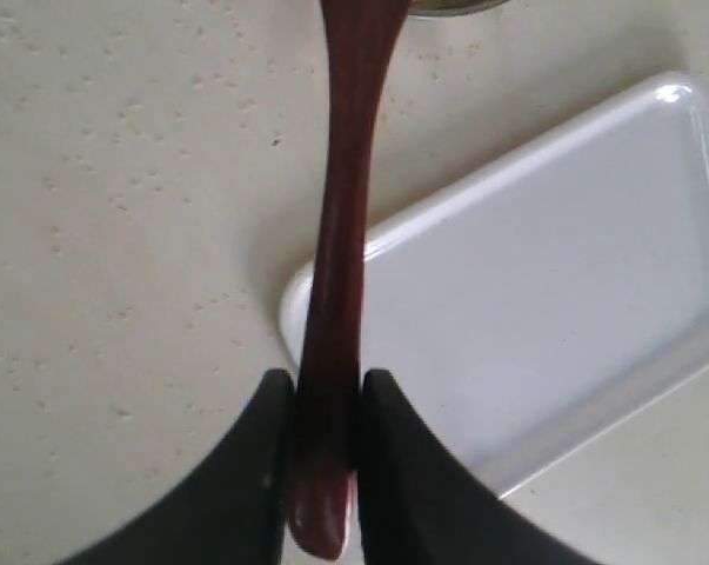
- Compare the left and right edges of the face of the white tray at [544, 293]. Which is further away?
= Right.
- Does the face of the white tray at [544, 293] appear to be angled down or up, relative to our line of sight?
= Down.
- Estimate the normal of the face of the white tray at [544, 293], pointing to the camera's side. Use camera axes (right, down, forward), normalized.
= x=0.33, y=0.33, z=-0.88
